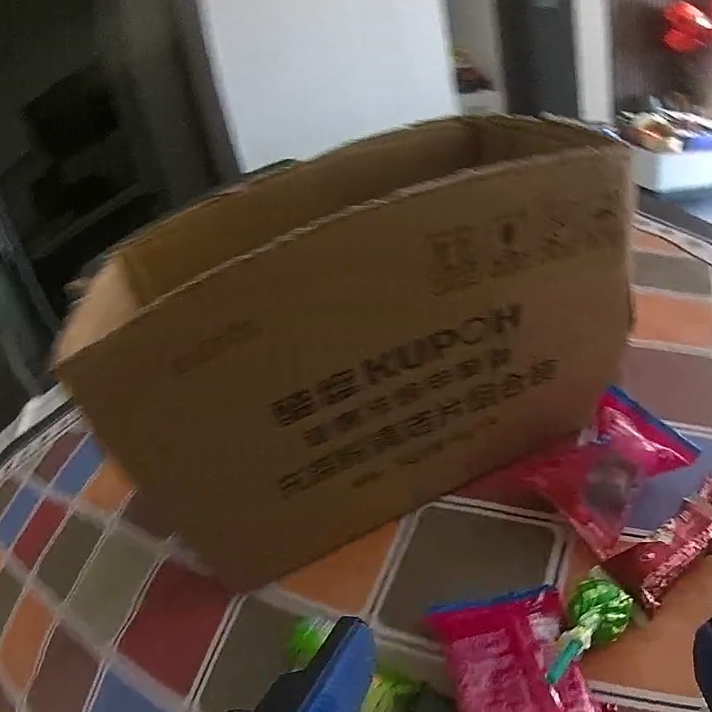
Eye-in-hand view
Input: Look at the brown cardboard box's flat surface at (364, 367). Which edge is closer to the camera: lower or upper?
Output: upper
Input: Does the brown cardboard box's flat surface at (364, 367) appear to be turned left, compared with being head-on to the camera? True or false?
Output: false
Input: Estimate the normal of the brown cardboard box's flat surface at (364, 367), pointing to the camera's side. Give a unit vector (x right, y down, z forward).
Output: x=0.24, y=0.46, z=-0.85
